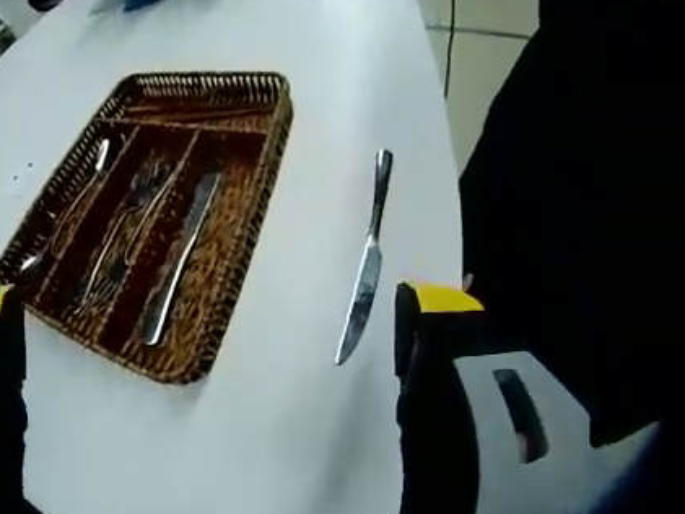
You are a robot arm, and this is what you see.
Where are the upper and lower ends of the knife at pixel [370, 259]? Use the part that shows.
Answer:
[384, 150] and [343, 366]
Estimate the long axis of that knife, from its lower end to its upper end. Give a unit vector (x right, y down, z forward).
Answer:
[0.19, -0.90, 0.40]
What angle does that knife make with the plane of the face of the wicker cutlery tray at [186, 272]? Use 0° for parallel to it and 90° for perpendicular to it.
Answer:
0°
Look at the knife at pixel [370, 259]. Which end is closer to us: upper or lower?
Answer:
Lower
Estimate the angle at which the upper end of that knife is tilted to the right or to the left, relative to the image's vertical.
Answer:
Right by 11°
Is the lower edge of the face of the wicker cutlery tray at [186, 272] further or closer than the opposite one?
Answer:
Closer
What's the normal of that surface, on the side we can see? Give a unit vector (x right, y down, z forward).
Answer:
[0.07, -0.39, -0.92]
